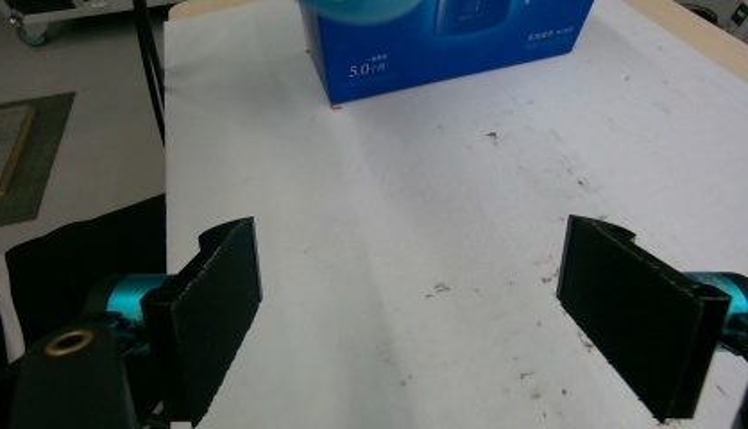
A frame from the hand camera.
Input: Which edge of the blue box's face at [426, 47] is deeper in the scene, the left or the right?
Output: the right edge
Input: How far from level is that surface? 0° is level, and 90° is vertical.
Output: 90°
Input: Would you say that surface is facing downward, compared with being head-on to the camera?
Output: yes
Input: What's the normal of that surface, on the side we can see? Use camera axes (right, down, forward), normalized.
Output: (0.31, 0.77, -0.56)
